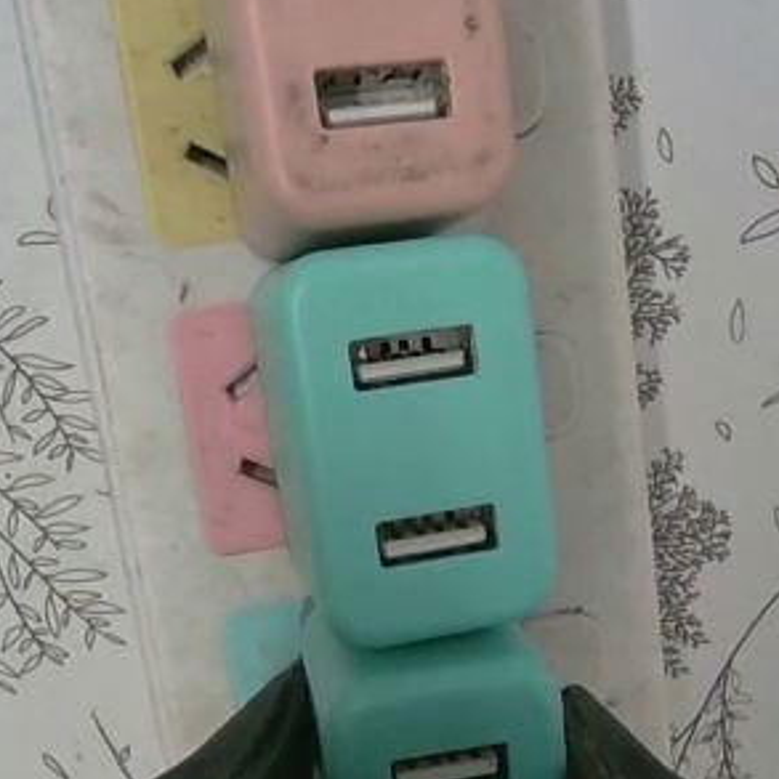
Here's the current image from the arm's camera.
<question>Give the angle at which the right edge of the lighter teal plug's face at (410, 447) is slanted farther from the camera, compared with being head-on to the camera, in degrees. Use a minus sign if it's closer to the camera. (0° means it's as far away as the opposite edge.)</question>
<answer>8</answer>
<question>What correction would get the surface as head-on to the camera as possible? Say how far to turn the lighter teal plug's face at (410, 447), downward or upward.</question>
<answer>turn it 7 degrees upward</answer>
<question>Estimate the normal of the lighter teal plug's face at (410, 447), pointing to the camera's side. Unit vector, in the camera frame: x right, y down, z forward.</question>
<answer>(0.12, 0.06, -0.99)</answer>
